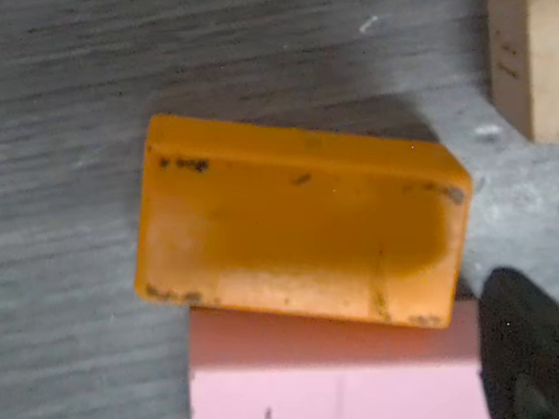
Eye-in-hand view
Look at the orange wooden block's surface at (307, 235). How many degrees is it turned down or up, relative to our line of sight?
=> 34 deg down
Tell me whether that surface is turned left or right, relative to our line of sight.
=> right
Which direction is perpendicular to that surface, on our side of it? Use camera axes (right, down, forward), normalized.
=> x=0.13, y=0.52, z=-0.84
